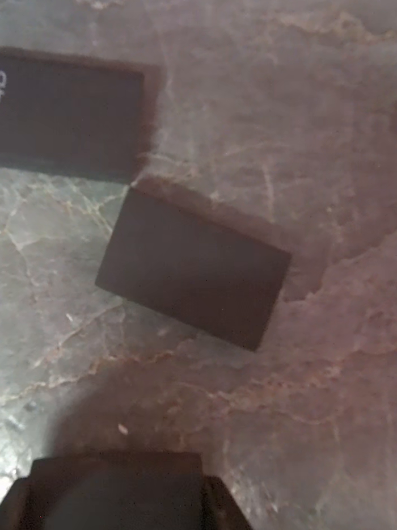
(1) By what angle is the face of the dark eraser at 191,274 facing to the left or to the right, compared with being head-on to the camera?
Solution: 10 deg right
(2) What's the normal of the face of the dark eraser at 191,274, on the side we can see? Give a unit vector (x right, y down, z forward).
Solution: [0.18, -0.01, -0.98]
